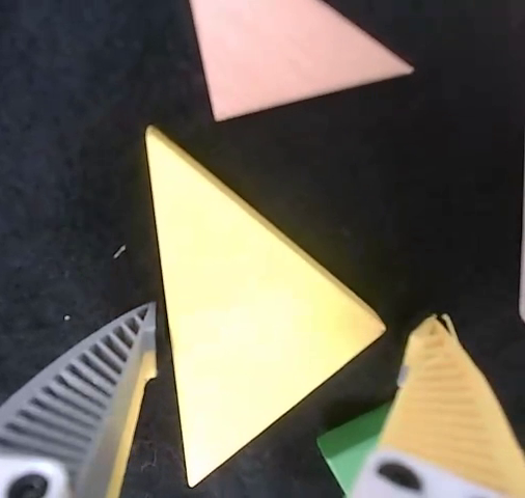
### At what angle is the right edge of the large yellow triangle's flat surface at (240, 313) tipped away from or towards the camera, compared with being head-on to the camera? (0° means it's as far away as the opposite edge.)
5° away from the camera

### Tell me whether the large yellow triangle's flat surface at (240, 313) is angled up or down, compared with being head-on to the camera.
down

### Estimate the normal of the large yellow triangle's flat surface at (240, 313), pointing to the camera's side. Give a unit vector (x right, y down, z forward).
[0.12, 0.43, -0.90]

